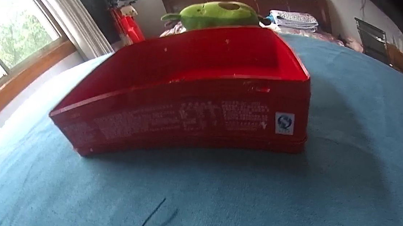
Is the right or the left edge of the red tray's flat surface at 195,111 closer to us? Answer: Right
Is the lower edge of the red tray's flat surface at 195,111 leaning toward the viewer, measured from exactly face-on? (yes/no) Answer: No
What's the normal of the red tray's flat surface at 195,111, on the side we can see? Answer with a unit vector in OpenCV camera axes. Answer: x=-0.15, y=0.51, z=-0.85
